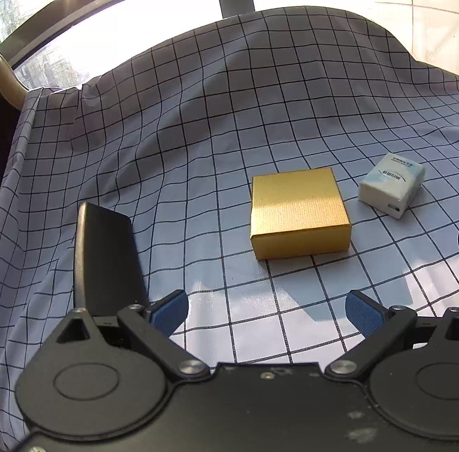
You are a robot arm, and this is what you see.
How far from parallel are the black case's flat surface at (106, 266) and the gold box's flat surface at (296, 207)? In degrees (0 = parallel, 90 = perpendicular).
57°

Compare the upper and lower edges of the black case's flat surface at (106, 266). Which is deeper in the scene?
Upper

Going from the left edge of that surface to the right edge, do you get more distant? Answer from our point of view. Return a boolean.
True

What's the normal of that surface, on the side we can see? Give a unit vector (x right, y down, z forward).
[0.59, -0.76, -0.27]

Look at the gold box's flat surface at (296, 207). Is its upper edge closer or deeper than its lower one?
Deeper

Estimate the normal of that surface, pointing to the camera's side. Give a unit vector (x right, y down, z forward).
[-0.26, -0.67, -0.70]

